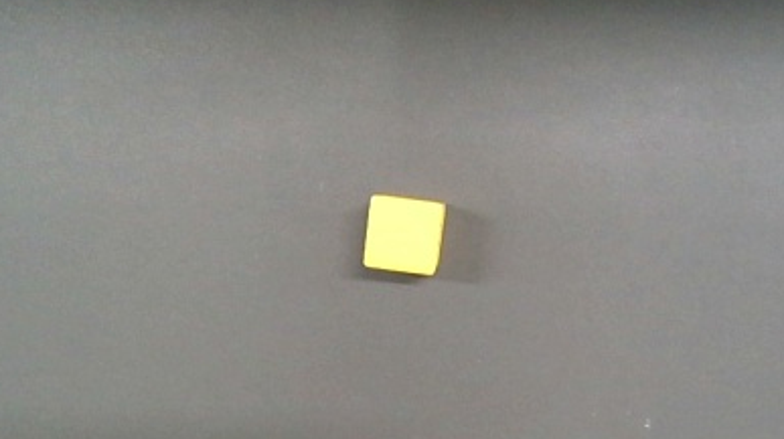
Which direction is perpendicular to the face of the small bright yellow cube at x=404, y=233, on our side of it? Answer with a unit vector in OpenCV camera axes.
x=-0.06, y=-0.02, z=-1.00
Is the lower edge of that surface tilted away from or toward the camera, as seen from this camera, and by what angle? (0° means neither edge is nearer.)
0°
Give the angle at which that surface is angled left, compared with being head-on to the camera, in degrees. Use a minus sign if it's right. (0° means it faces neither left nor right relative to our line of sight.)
3
